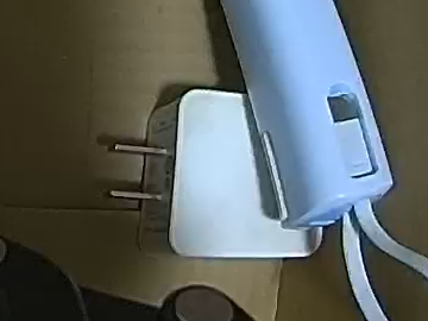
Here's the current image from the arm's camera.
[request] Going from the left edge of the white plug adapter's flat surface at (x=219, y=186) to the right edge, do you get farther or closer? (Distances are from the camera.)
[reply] farther
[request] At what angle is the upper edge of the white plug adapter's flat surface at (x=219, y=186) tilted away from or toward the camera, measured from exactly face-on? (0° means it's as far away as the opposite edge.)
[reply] away by 9°
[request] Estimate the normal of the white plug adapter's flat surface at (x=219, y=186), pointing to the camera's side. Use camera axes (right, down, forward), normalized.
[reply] (0.16, -0.18, -0.97)
